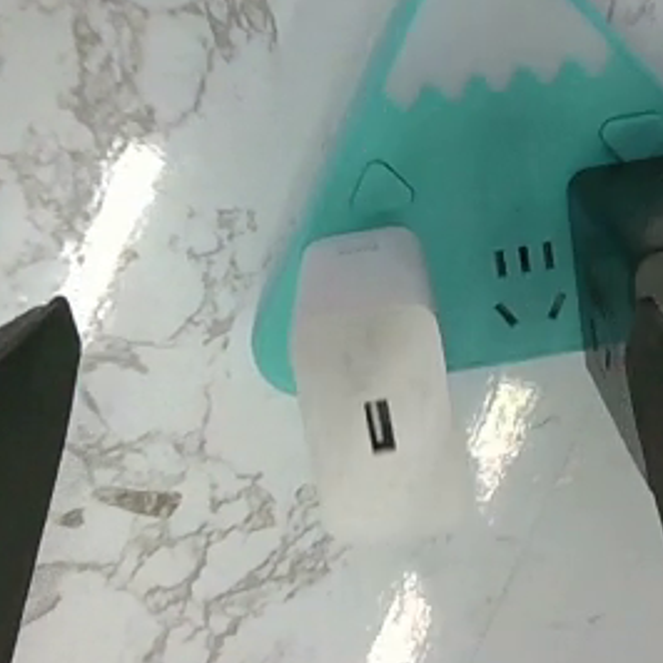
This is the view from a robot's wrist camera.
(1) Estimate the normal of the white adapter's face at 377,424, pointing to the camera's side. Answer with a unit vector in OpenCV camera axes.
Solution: (-0.06, 0.35, -0.93)
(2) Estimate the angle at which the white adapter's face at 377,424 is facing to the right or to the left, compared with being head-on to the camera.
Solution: left by 1°
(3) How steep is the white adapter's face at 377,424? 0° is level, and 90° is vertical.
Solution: 10°
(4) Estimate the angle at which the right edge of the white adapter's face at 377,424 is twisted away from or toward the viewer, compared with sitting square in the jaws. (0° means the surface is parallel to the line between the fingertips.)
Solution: toward by 2°
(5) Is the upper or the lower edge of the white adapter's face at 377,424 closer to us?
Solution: upper
